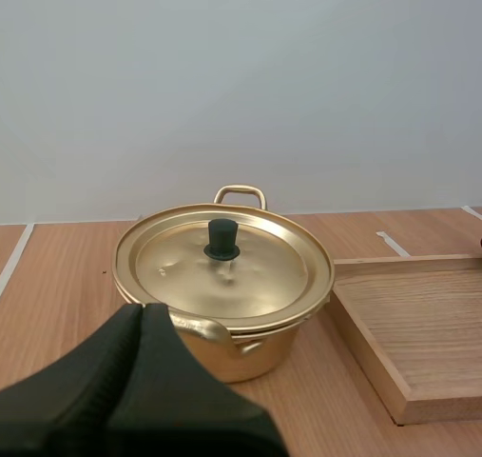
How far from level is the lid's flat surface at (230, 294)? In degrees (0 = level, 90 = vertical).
3°
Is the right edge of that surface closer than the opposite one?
nope
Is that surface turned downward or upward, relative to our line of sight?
up
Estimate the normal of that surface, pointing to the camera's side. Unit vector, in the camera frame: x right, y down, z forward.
[0.13, -0.87, -0.48]
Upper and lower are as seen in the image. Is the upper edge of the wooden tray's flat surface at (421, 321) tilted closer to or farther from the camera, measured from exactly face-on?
farther
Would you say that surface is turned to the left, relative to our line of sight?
nope
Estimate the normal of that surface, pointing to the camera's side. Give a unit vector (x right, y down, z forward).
[0.07, -0.88, -0.48]
